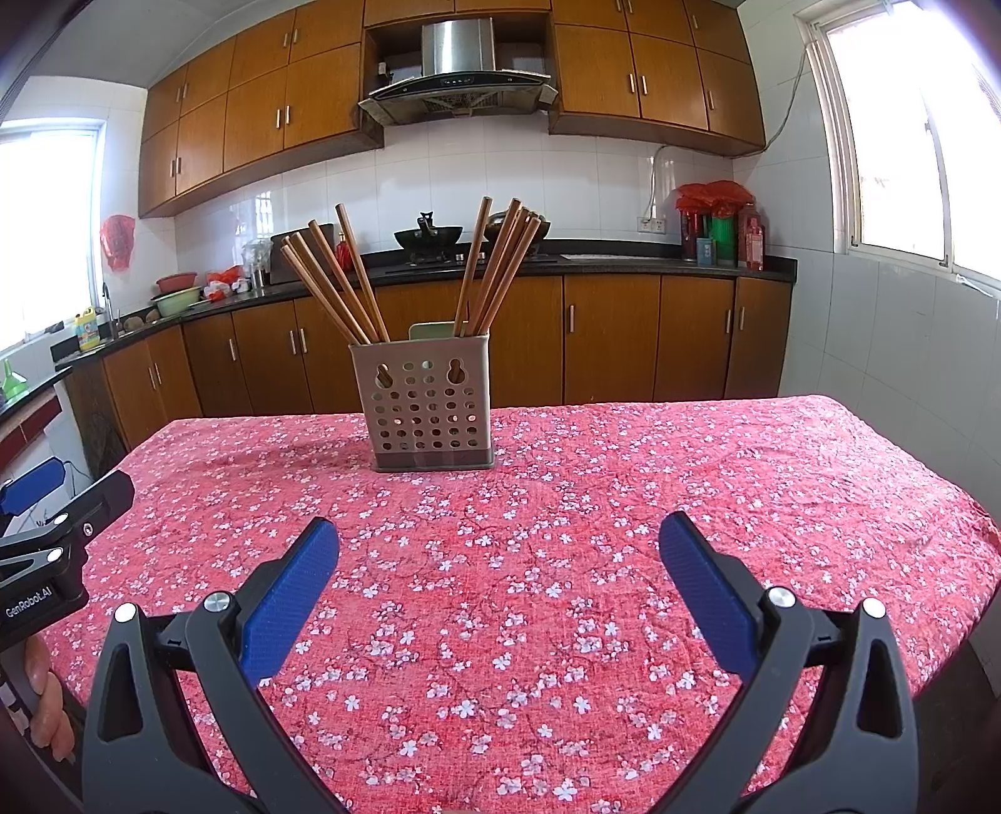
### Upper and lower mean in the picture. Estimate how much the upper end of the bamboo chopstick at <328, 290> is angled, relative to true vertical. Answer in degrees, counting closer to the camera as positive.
9

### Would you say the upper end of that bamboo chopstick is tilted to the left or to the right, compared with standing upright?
left

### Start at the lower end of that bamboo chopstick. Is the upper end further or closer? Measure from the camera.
closer

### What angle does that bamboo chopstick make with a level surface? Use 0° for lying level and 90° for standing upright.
62 deg

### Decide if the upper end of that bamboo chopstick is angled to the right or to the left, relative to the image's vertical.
left

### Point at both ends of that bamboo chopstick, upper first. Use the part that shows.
<291, 234> and <367, 345>

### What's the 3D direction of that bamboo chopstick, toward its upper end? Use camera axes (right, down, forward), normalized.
(-0.38, -0.66, -0.65)

